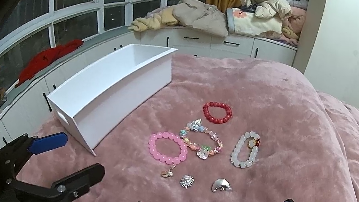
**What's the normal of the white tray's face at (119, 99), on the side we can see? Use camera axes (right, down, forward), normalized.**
[0.83, 0.36, -0.42]

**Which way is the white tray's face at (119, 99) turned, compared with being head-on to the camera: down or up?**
Down.

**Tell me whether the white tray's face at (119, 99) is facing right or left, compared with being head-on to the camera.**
Right.

